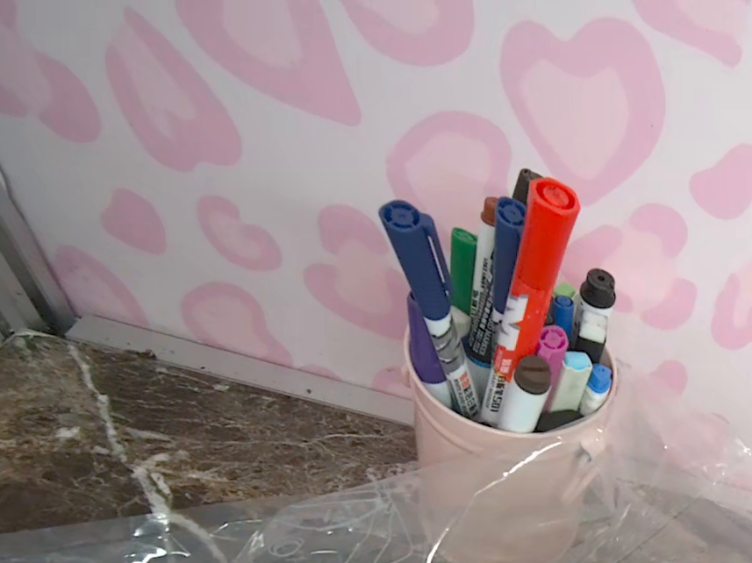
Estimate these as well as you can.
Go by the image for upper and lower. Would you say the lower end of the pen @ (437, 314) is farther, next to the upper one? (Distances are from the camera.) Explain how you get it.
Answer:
Ends: lower (469, 416); upper (401, 199)
Axis, upper to lower (right, down, forward): [0.23, 0.68, 0.69]
Result: yes
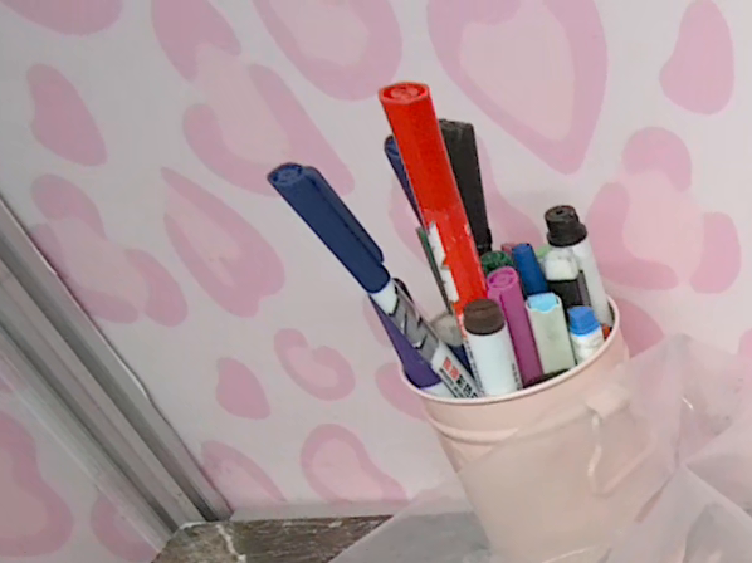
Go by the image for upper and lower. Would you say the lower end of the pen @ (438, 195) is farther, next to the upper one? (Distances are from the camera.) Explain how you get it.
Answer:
Ends: lower (475, 296); upper (397, 82)
Axis, upper to lower (right, down, forward): [0.32, 0.88, 0.34]
Result: yes
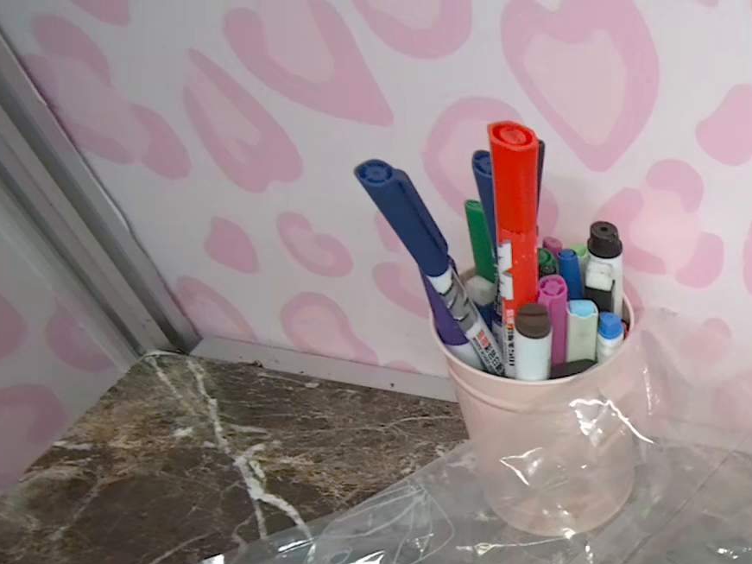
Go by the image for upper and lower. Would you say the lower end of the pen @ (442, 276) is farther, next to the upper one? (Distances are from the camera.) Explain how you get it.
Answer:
Ends: lower (502, 374); upper (371, 159)
Axis, upper to lower (right, down, forward): [0.44, 0.67, 0.60]
Result: yes
